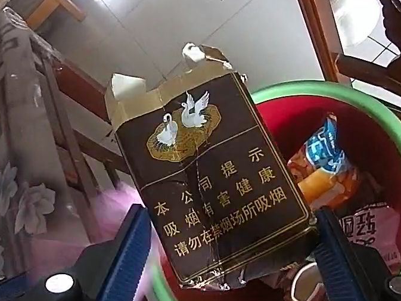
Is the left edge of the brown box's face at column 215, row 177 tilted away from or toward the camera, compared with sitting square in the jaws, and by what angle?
away by 6°
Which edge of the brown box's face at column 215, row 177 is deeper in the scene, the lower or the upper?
upper
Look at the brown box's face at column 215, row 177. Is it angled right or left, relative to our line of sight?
left
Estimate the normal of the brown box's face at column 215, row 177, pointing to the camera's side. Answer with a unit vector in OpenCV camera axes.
(-0.18, -0.26, -0.95)
